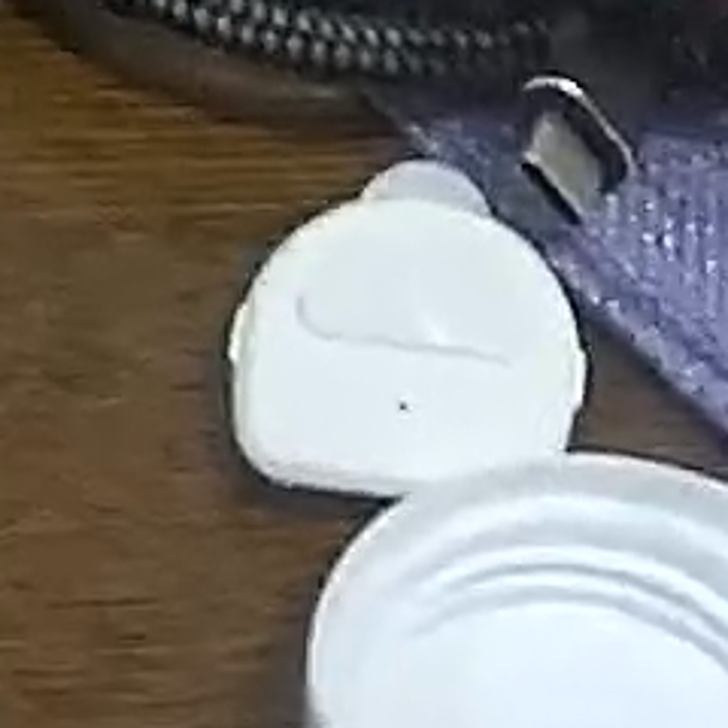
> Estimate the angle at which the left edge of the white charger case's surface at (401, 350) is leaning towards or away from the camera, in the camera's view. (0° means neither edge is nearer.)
Towards by 5 degrees
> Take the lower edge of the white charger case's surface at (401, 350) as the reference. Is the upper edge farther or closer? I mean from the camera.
Farther
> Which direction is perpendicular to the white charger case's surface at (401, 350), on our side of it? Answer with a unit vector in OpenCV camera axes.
[0.07, -0.46, -0.89]
